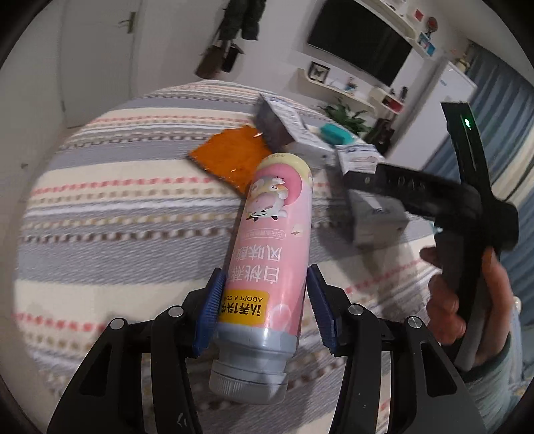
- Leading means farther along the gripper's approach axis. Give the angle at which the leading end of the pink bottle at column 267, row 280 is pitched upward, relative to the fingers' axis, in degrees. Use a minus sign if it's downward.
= 40
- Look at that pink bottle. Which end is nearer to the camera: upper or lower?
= The lower end
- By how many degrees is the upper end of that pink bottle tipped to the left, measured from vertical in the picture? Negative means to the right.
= -10
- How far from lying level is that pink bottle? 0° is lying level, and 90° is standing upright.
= 4 deg
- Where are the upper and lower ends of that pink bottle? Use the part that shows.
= column 287, row 153 and column 244, row 403
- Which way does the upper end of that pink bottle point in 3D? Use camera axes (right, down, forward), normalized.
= [0.16, -0.80, 0.59]
